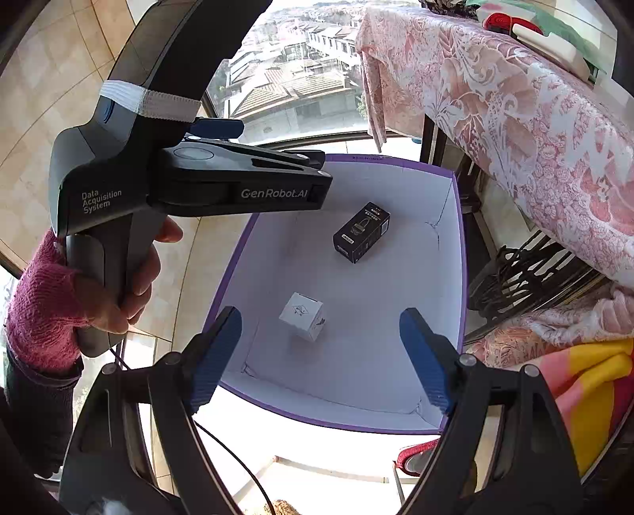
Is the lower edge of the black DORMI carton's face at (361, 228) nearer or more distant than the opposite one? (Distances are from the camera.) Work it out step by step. Normal (right, down, forward): [-0.20, -0.45, -0.87]
Result: Nearer
